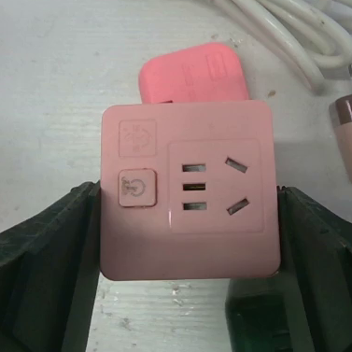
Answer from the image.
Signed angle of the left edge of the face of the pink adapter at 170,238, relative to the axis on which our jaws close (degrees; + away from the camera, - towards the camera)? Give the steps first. Normal (right, down, forward): x=-0.09, y=-0.12, z=-0.99
Line between the fingertips: x=1.00, y=0.00, z=-0.05
Result: 3
